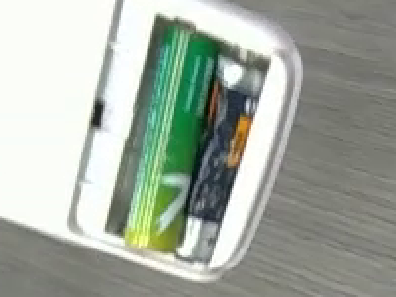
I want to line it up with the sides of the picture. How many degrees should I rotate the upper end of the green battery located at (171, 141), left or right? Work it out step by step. Ends: upper (194, 27); lower (149, 249)
Result: Turn it 11 degrees left
